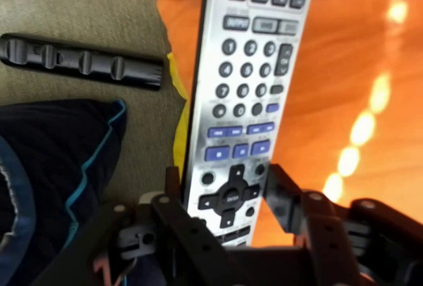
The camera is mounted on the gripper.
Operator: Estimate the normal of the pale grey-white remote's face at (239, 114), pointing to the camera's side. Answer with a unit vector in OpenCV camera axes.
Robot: [0.46, 0.34, -0.82]
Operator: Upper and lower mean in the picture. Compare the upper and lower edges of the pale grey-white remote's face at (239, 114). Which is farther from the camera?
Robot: lower
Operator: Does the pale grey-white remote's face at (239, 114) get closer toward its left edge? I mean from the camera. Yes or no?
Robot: yes
